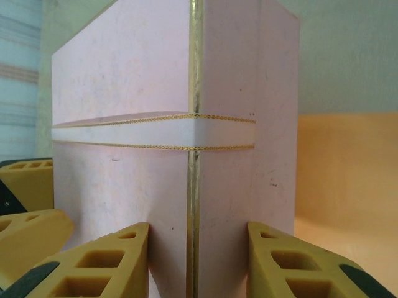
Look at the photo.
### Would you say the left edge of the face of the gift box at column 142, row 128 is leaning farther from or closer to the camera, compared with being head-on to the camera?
farther

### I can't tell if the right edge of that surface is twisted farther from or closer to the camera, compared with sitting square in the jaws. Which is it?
closer

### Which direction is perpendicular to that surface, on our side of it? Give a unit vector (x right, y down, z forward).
(-0.71, 0.01, -0.71)

